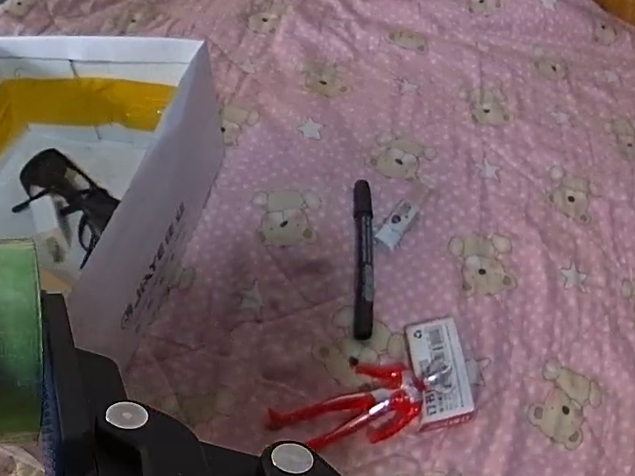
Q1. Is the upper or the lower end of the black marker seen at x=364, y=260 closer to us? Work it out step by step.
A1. Ends: upper x=362, y=179; lower x=362, y=340
Axis, lower to upper (right, down, forward): [0.03, -0.81, 0.59]
Result: Lower.

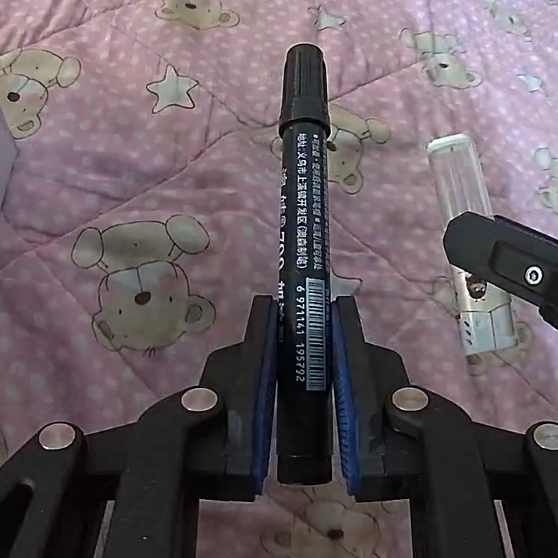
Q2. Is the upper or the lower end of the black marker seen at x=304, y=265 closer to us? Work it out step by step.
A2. Ends: upper x=304, y=44; lower x=303, y=485
Axis, lower to upper (right, down, forward): [0.02, -0.97, 0.26]
Result: Lower.

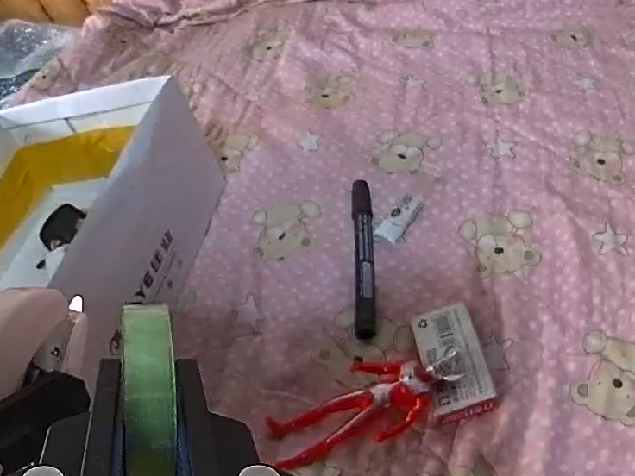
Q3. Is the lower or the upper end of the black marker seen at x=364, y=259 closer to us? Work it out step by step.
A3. Ends: upper x=360, y=179; lower x=365, y=340
Axis, lower to upper (right, down, forward): [0.02, -0.77, 0.63]
Result: Lower.

